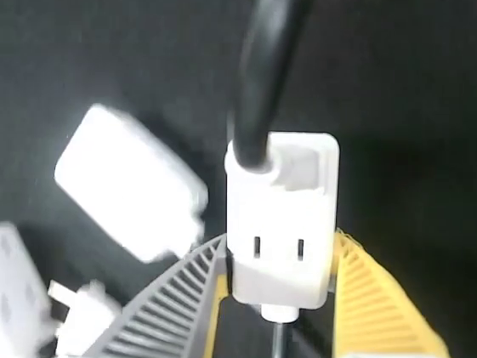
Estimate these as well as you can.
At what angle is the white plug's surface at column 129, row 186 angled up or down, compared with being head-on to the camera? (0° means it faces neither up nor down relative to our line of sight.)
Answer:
down by 2 degrees
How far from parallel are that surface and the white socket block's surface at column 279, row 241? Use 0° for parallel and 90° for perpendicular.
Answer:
15 degrees
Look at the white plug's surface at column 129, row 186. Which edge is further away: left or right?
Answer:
left
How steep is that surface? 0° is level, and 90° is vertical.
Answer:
1 degree
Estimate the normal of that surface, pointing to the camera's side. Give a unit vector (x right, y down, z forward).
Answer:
(-0.26, 0.02, -0.97)
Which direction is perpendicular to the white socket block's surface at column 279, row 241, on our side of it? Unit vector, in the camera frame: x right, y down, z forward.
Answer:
(-0.19, 0.27, -0.94)
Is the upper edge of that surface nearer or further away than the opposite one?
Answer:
nearer
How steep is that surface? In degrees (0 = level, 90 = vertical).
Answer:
16 degrees
